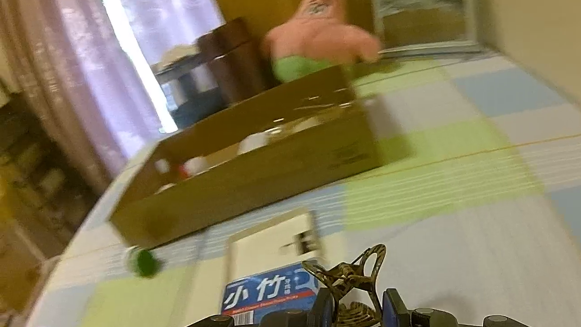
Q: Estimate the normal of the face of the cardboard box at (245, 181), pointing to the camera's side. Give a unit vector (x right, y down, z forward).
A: [-0.01, 0.50, -0.87]
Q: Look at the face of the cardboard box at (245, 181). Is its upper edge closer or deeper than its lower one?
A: Closer.
